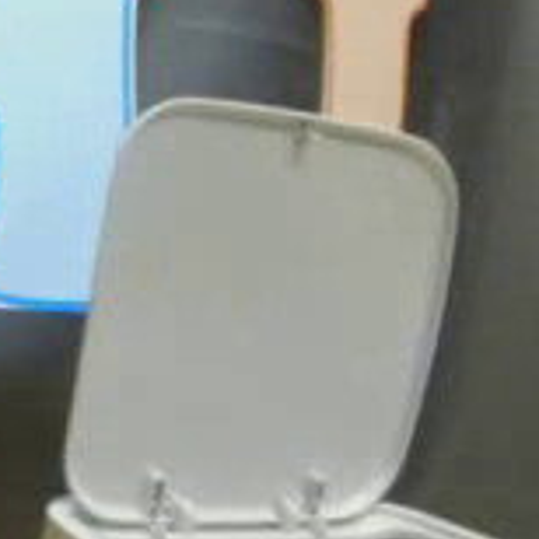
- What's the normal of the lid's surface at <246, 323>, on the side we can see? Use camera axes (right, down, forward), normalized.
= [0.61, 0.05, -0.79]
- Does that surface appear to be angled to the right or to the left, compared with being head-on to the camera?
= to the right
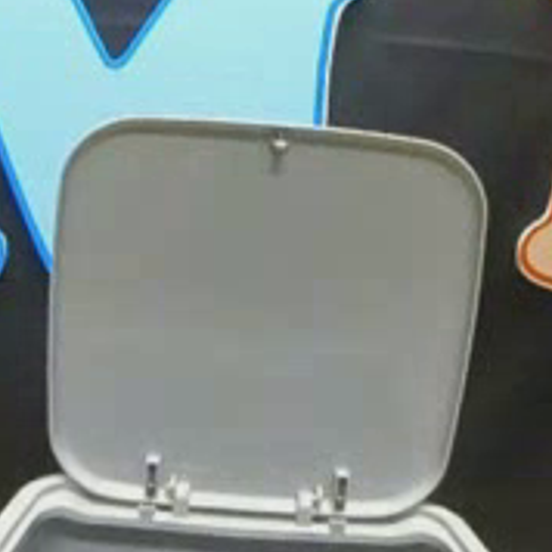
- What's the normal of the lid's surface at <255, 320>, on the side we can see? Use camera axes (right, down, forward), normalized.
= [0.02, 0.20, -0.98]
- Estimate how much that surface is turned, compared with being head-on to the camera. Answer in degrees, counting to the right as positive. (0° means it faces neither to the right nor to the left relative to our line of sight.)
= 0
